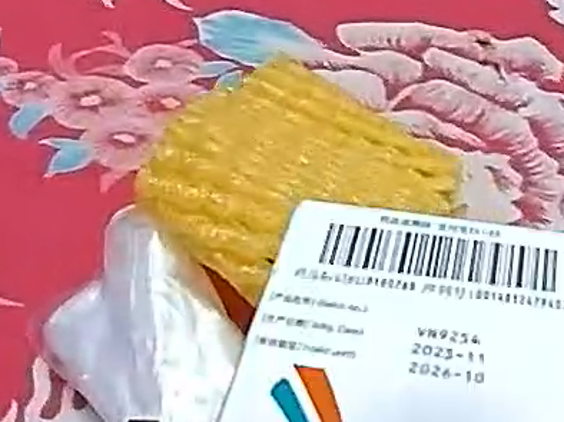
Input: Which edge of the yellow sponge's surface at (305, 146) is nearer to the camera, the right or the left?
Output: Left
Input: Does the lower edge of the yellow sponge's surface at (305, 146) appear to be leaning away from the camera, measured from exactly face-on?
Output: No
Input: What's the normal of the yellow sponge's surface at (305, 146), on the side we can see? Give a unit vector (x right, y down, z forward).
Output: (0.30, -0.73, -0.61)
